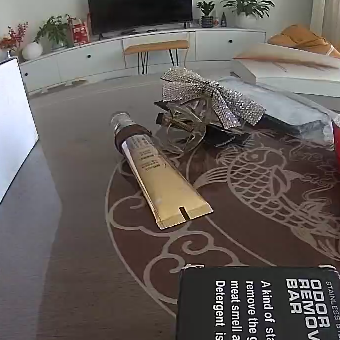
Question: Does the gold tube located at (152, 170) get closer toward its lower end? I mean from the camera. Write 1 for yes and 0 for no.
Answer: 1

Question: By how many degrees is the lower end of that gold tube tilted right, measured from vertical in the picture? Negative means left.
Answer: 34

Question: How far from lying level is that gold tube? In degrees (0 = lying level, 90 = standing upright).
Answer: 11 degrees.

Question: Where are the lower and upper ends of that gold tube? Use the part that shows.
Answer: (189, 227) and (115, 115)

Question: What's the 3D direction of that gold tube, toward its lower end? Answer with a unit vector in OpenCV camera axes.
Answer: x=0.42, y=0.59, z=-0.69

